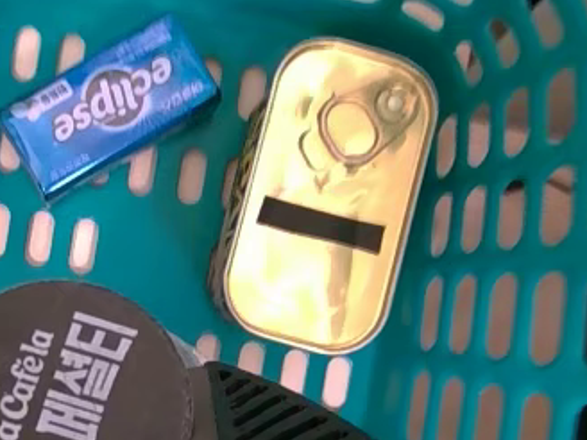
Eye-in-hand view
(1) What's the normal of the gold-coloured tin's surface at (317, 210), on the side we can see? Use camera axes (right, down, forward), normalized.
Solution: [0.26, -0.13, -0.96]
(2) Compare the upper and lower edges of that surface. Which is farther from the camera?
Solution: upper
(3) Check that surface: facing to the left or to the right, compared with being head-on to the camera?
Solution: right
